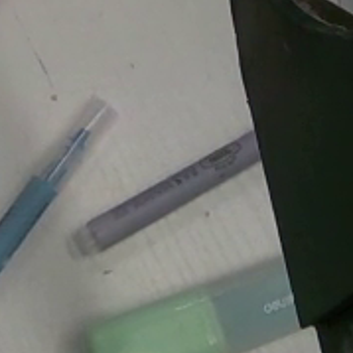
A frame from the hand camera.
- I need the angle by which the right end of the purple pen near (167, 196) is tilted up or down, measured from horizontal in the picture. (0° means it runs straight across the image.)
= 29 deg up
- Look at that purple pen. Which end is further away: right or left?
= the right end
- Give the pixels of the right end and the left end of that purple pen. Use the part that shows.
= (260, 144) and (72, 248)
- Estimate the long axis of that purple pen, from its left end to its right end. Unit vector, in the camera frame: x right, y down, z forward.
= (0.86, -0.46, 0.23)
